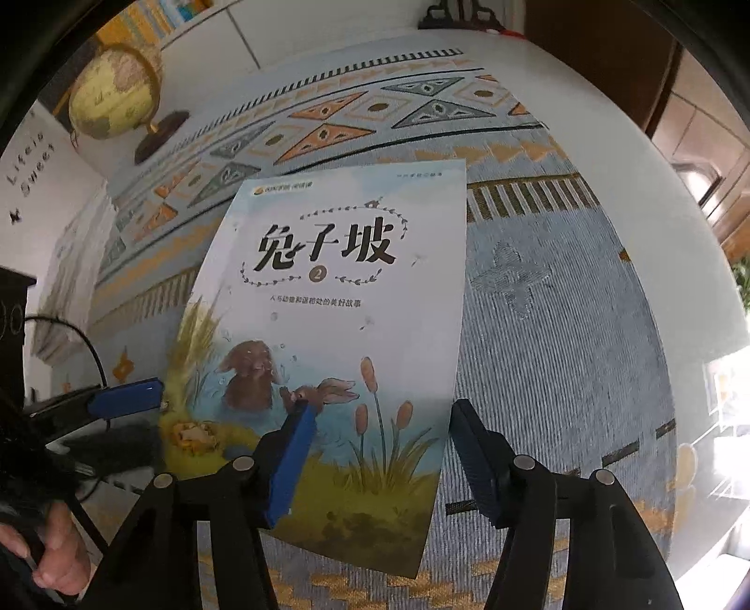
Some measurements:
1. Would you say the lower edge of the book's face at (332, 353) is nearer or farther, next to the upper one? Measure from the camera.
Nearer
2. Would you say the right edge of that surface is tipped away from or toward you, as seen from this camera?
Toward
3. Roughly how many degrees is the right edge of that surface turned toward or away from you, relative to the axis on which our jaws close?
Toward by 12°
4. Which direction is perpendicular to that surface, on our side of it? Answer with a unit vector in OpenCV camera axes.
[-0.22, -0.37, -0.90]
